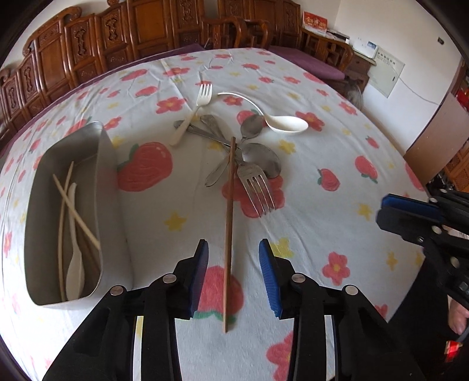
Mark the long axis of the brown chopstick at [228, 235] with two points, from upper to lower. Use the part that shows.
[233, 136] and [224, 333]
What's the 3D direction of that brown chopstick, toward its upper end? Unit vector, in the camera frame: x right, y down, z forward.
x=0.03, y=-0.85, z=0.53
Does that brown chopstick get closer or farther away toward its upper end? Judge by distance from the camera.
farther away
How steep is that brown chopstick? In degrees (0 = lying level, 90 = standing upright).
0°
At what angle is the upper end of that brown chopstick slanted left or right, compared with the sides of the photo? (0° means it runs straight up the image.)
3° right
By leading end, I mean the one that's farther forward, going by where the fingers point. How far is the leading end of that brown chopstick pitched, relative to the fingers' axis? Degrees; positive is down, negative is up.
-46
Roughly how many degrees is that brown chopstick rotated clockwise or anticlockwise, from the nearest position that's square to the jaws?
3° clockwise
